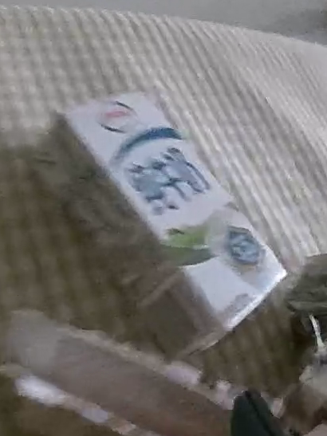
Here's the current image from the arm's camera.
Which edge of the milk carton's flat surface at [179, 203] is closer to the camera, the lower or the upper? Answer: The lower edge.
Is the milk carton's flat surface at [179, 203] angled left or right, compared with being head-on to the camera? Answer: Right.
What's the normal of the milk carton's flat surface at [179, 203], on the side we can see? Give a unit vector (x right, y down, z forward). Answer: [0.48, -0.52, -0.71]
